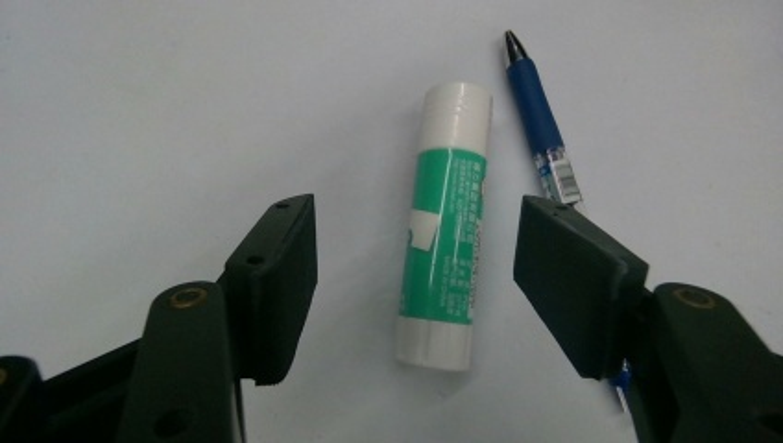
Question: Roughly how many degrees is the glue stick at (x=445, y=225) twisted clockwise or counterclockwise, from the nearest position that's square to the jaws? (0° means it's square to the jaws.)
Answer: Clockwise by 10°

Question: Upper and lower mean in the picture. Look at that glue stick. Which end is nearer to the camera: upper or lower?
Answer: The lower end

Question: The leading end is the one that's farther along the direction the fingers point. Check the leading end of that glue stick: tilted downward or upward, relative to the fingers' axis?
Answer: Upward

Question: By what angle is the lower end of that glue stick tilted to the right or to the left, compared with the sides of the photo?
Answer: To the left by 7°

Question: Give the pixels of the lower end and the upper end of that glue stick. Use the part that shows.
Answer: (x=427, y=367) and (x=463, y=83)

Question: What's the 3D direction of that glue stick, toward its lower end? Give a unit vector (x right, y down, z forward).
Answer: x=-0.15, y=0.97, z=-0.20

